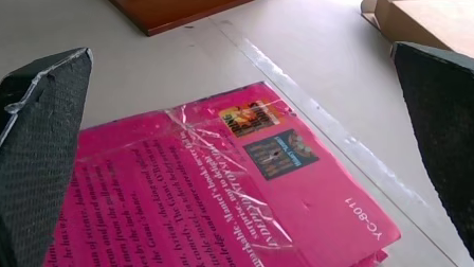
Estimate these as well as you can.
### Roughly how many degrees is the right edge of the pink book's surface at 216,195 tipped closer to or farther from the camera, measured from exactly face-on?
7° farther from the camera.

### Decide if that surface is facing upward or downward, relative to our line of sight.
Upward.

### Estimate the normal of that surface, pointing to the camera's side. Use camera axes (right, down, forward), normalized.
(0.13, -0.68, -0.72)

